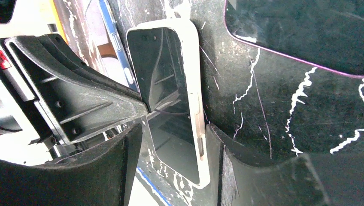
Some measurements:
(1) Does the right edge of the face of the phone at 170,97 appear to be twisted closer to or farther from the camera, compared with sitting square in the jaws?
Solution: closer
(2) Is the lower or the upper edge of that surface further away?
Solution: lower
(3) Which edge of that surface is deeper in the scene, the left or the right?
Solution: left
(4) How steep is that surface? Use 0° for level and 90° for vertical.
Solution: 3°
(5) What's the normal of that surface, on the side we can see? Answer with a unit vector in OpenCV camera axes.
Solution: x=-0.72, y=0.39, z=-0.57
